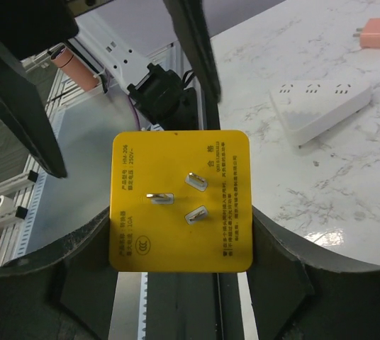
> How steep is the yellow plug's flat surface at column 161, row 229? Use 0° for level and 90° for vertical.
34°
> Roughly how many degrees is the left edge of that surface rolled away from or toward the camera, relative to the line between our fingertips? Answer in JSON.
{"direction": "away", "degrees": 2}
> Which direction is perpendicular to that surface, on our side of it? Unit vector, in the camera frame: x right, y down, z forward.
(-0.03, -0.17, -0.99)
